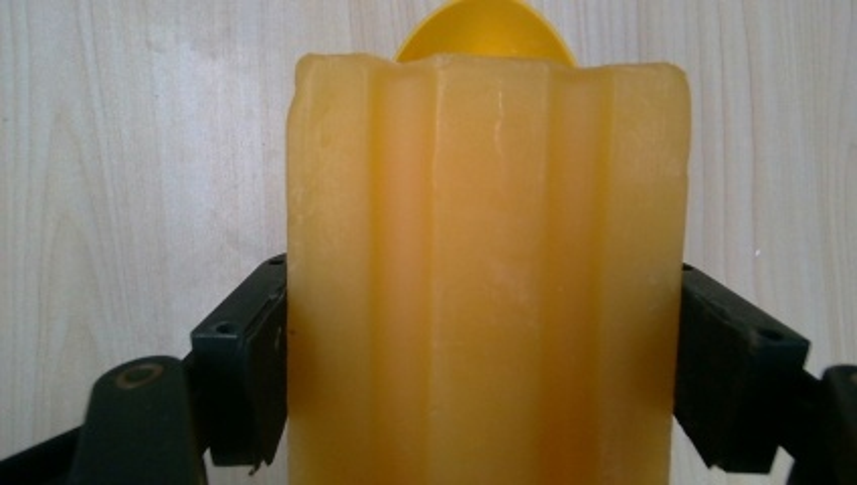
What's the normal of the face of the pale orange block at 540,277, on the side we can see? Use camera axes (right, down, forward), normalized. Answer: x=0.10, y=0.06, z=-0.99
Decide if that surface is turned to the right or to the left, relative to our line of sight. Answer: right
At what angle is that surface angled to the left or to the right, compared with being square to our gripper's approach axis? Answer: 6° right
